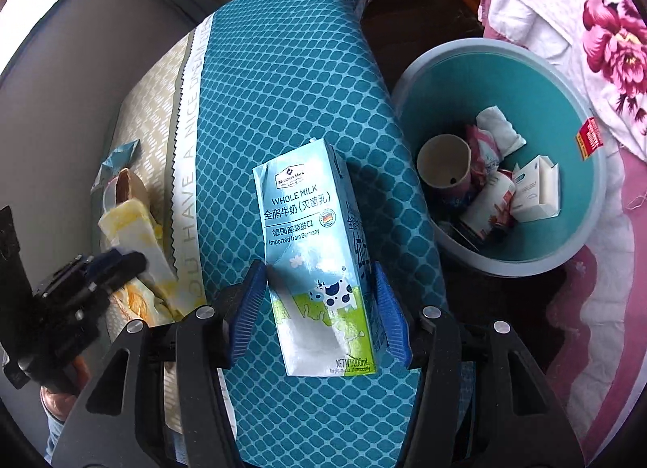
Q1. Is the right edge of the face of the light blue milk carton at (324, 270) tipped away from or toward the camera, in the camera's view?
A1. toward the camera

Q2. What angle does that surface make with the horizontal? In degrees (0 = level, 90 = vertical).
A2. 1°

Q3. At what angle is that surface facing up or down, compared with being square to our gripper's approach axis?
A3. up by 27°

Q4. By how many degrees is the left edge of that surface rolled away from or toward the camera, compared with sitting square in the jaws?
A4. away from the camera by 23°

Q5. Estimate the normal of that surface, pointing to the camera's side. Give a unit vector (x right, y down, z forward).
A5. [-0.37, -0.09, -0.92]

